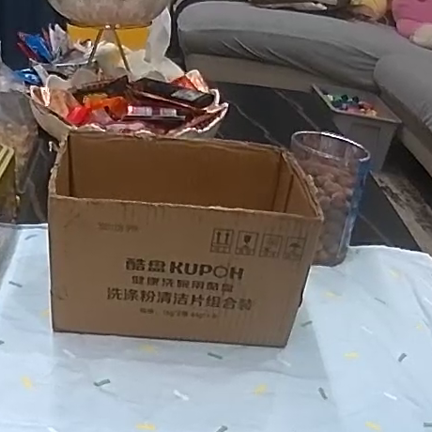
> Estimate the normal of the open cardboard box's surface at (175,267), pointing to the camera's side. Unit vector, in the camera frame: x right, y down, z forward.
(0.08, 0.52, -0.85)
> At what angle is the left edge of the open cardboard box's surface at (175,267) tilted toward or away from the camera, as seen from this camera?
1 degree toward.
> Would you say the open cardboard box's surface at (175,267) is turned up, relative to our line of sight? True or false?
False.
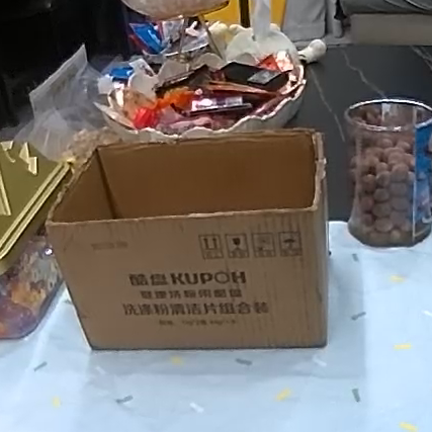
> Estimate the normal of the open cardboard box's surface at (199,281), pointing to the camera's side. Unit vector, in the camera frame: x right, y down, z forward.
(-0.17, 0.56, -0.81)
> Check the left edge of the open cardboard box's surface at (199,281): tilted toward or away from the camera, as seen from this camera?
Away.
